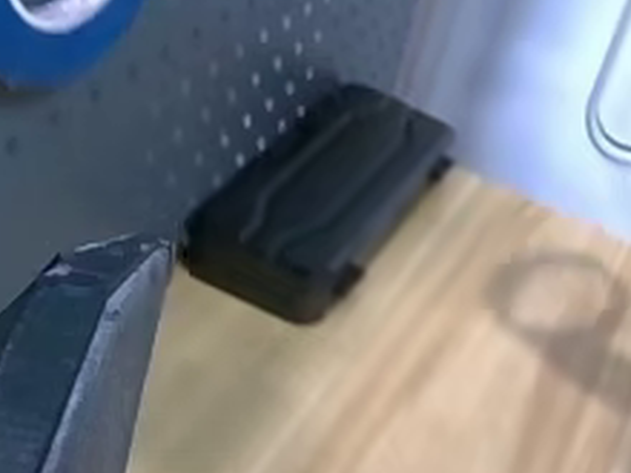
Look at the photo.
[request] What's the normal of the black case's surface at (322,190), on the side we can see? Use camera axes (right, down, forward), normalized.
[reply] (0.20, -0.80, -0.57)
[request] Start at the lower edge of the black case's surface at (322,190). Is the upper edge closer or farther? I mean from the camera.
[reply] farther
